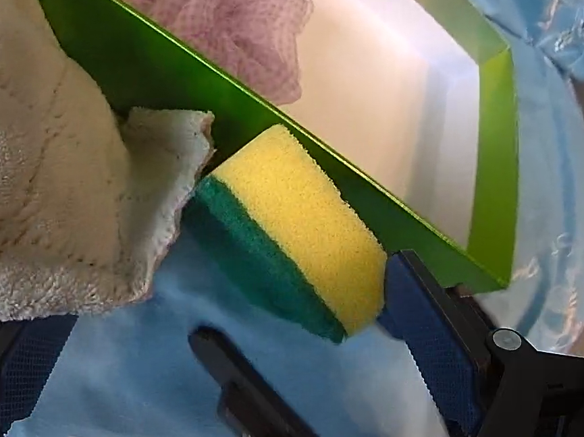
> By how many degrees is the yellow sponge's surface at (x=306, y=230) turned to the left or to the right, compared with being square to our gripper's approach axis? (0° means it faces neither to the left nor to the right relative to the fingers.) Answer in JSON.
{"direction": "right", "degrees": 4}
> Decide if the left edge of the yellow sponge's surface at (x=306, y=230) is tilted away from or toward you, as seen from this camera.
toward
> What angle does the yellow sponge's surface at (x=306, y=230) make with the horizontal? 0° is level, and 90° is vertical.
24 deg
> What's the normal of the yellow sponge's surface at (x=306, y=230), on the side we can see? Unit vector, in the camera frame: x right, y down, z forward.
[0.20, -0.04, -0.98]
